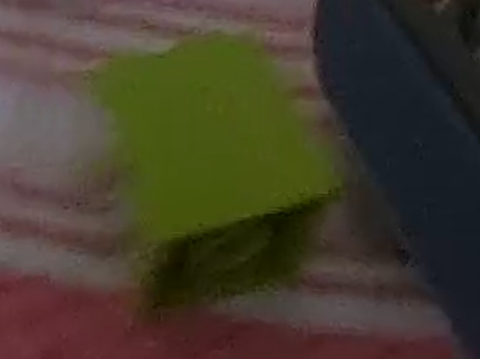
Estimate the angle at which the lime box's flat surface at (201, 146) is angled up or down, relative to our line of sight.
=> up by 35 deg
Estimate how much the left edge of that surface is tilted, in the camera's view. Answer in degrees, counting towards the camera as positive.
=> 8
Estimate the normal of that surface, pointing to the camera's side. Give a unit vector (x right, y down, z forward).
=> [0.14, -0.54, -0.83]
